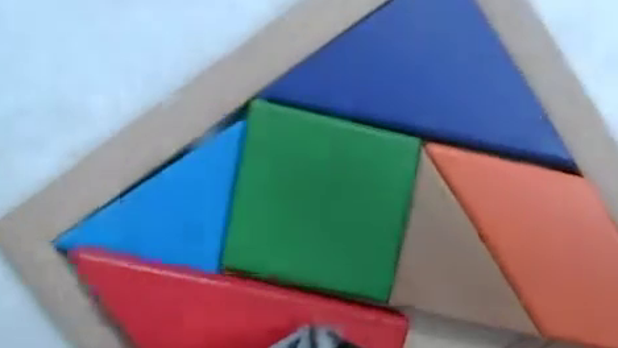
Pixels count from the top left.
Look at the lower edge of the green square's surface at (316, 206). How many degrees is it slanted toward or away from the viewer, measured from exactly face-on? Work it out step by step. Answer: Normal (right, down, forward): [-0.04, 0.11, -0.99]
Result: 10 deg away from the viewer.
